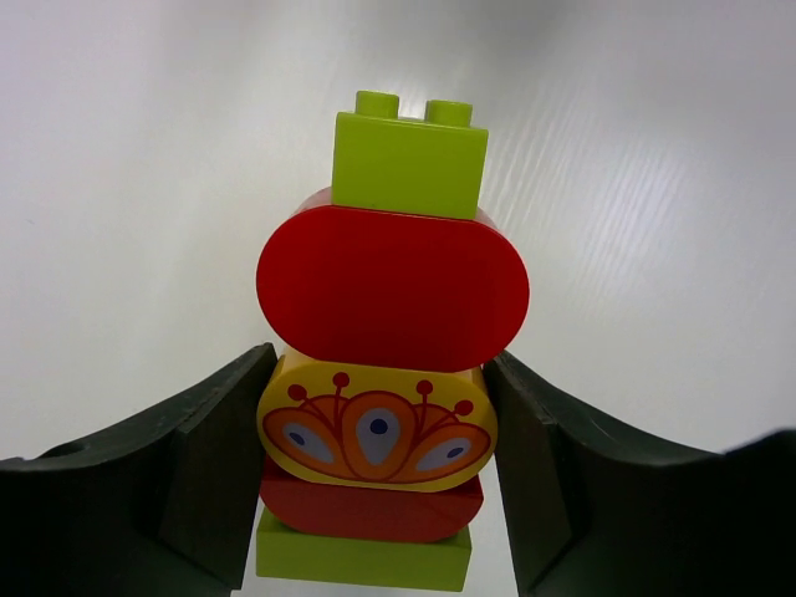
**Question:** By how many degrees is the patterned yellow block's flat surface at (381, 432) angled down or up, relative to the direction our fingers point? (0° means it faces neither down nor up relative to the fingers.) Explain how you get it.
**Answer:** Normal (right, down, forward): (0.01, 0.34, -0.94)
Fingers: (0.00, -0.76, 0.65)
Result: Up by 30 degrees

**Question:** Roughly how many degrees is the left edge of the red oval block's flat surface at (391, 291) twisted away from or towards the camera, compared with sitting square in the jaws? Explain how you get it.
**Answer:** Normal (right, down, forward): (-0.01, 0.38, -0.93)
Line between the fingertips: (1.00, -0.01, -0.01)
Result: Away by 1 degree

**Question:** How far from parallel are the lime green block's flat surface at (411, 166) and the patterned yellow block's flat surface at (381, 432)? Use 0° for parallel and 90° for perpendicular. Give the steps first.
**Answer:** Normal (right, down, forward): (0.01, 0.35, -0.94)
Other normal: (0.01, 0.34, -0.94)
Result: 1 degree

